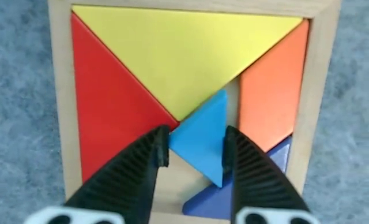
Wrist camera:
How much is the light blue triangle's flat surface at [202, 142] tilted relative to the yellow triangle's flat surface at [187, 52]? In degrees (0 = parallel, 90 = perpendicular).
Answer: 5 degrees
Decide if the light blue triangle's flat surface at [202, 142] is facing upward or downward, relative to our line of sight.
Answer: down
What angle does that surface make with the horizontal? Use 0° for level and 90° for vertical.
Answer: 6 degrees
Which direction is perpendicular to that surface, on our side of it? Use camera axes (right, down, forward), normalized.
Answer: (0.00, 0.40, -0.92)
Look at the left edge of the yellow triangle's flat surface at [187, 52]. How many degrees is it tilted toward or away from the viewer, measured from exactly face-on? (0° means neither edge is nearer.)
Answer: 5 degrees away
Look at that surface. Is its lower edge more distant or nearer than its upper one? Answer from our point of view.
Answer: more distant
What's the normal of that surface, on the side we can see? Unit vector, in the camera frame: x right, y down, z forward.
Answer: (-0.09, 0.39, -0.92)
